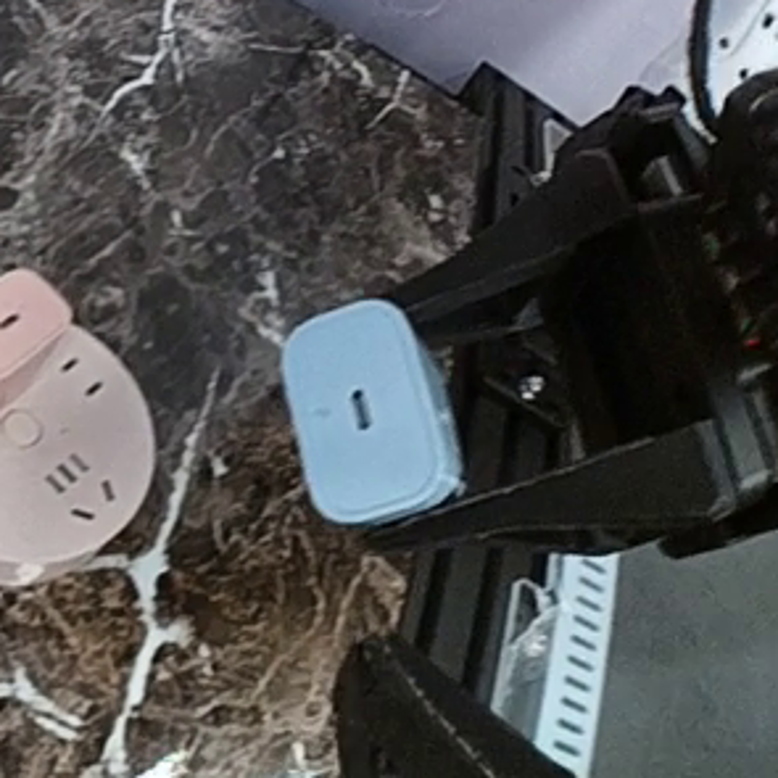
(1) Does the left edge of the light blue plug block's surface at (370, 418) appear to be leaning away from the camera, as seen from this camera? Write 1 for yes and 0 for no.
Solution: 1
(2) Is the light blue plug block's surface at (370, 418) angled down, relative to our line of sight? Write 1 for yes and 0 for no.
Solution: 0
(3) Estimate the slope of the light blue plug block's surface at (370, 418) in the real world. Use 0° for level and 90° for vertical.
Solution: 50 degrees
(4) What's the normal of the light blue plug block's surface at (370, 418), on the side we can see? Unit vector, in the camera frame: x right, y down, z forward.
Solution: x=-0.18, y=-0.17, z=-0.97
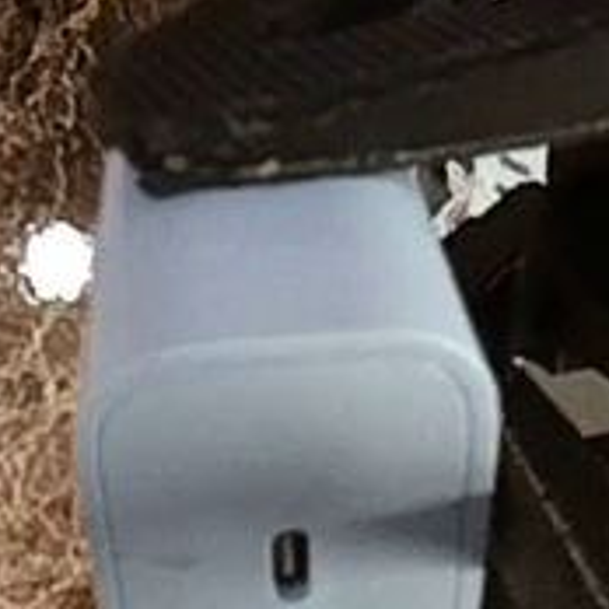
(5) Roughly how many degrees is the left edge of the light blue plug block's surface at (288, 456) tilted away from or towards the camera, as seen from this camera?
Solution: 7 degrees towards the camera
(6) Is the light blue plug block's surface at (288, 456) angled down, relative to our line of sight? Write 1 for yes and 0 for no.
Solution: 1
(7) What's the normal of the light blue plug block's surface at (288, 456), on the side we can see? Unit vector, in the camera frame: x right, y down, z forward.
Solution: x=0.10, y=0.59, z=-0.80
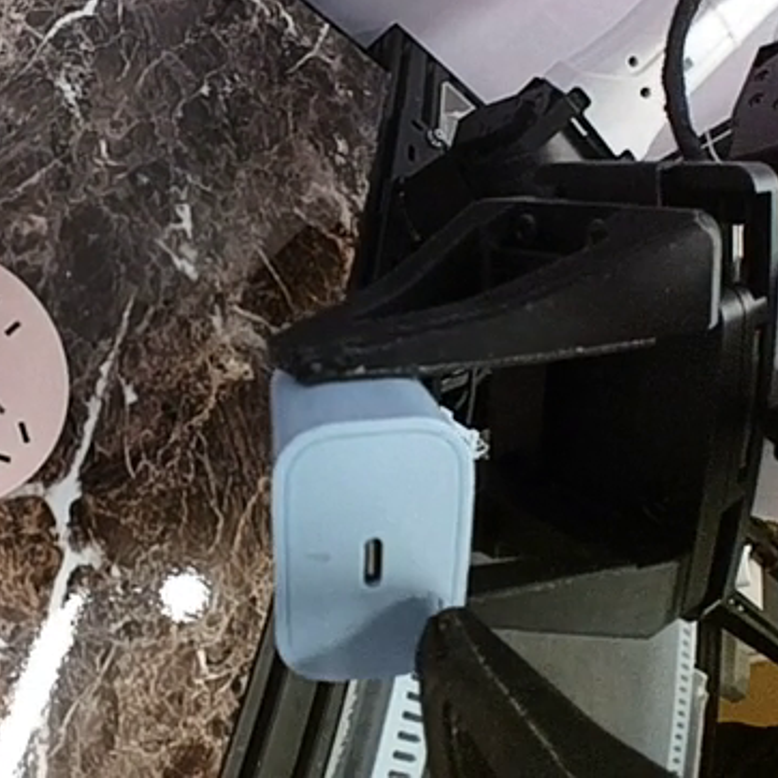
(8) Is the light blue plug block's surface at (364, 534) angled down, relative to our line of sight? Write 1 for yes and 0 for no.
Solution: 1
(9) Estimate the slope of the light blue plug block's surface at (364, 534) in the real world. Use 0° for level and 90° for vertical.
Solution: 49 degrees
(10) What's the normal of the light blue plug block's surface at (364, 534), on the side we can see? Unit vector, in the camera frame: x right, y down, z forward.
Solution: x=0.17, y=0.28, z=-0.94
